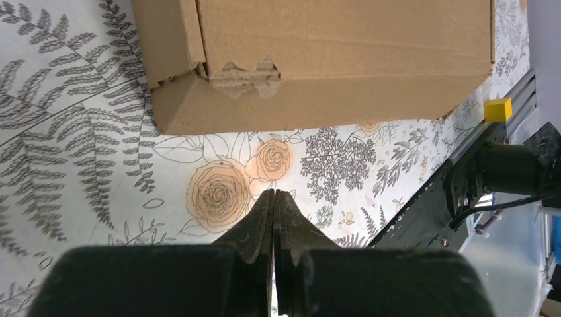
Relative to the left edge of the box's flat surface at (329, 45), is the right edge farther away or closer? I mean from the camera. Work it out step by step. Normal (right, down, forward): [0.58, 0.03, -0.82]
Result: Farther away.
